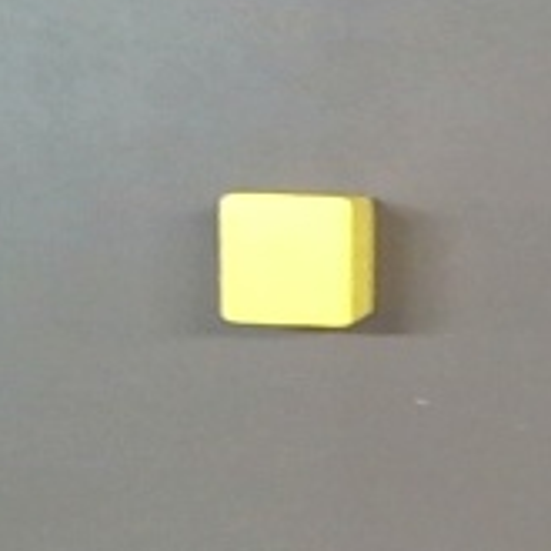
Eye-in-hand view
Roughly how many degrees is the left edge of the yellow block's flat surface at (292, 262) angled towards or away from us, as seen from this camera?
Away by 12°
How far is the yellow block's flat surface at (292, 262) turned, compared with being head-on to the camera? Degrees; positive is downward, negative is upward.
0
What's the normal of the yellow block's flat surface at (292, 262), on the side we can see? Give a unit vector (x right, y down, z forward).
x=-0.22, y=0.01, z=-0.98
